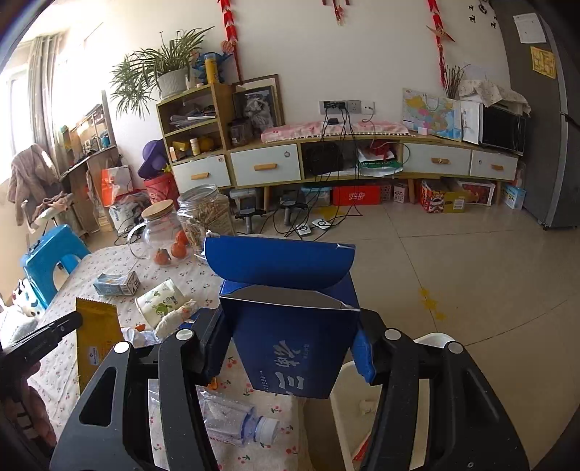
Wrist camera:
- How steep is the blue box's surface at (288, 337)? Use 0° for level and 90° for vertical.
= 83°.
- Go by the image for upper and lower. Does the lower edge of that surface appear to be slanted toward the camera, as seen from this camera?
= No.
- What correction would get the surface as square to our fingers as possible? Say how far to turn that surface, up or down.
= Turn it up by 13°.
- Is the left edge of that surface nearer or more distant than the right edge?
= More distant.
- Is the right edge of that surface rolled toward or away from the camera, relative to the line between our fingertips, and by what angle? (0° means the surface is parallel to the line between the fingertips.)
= Toward the camera by 7°.
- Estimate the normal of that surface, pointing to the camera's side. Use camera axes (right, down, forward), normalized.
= (-0.11, 0.46, -0.88)
